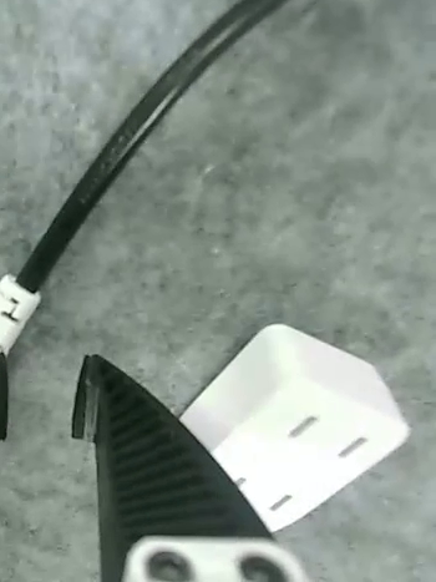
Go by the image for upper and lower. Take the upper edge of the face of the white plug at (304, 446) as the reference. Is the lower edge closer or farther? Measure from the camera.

Farther.

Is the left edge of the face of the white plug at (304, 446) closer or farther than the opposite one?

Closer.

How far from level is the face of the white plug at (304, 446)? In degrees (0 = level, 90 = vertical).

10°.

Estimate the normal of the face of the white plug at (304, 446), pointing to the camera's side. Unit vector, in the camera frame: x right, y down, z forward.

(0.09, 0.51, -0.85)

